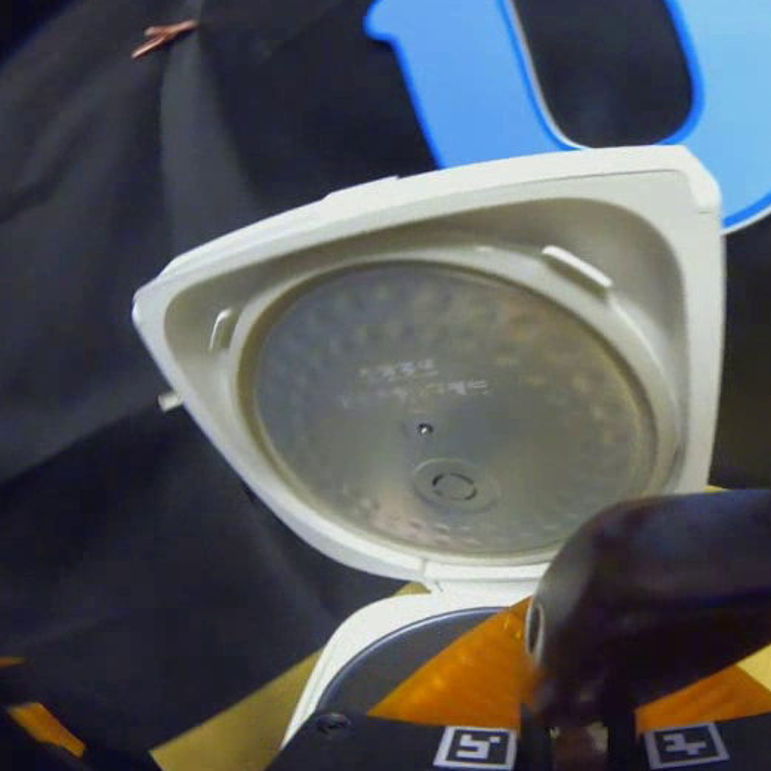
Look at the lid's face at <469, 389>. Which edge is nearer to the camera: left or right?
The right edge
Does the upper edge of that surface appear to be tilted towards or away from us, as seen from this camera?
Towards us
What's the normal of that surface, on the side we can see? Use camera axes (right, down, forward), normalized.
x=-0.29, y=0.61, z=-0.74
